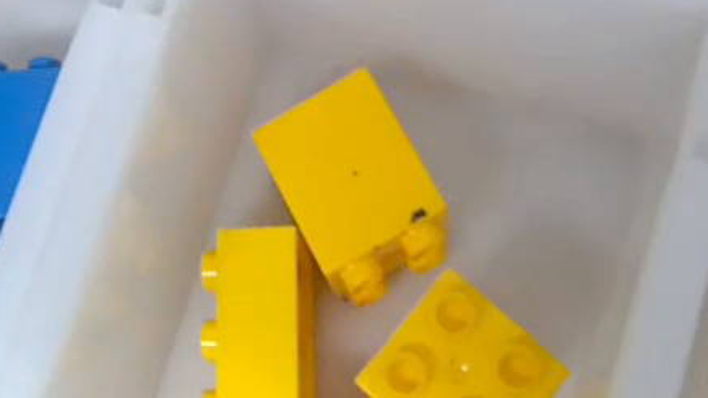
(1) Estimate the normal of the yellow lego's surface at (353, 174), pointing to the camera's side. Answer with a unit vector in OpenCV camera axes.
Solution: (-0.11, -0.25, -0.96)
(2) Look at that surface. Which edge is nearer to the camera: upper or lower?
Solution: the lower edge
